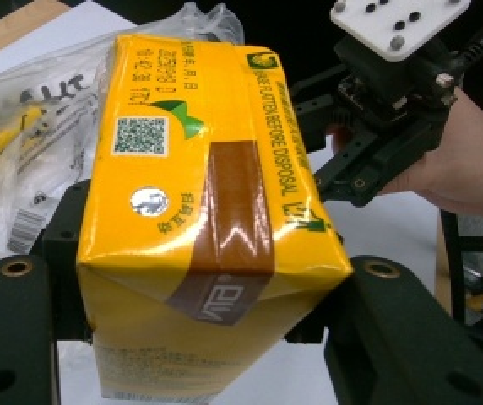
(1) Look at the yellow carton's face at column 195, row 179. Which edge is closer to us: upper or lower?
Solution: The lower edge.
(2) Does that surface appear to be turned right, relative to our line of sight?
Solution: Yep.
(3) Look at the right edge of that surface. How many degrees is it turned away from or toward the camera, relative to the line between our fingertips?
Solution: 3 degrees away from the camera.
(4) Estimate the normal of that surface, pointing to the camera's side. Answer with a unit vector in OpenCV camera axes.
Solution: [0.28, -0.57, -0.78]
